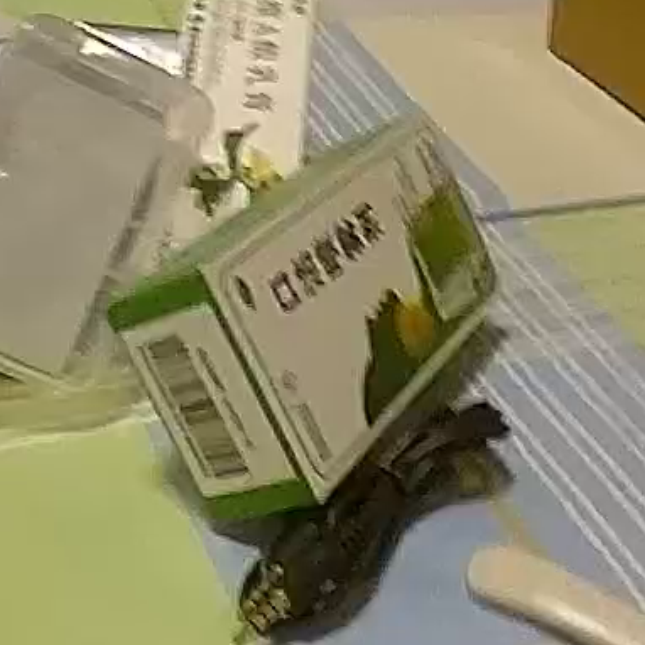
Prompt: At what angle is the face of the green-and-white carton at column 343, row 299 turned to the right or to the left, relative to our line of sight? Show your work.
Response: Normal (right, down, forward): [0.78, -0.24, -0.58]
Result: 55° to the right

